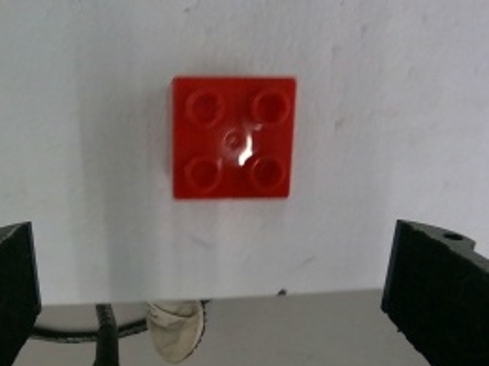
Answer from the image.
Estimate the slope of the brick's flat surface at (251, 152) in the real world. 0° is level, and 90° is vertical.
6°
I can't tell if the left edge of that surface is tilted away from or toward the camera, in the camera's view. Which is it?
toward the camera
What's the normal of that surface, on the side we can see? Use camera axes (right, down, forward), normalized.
[0.13, 0.15, -0.98]
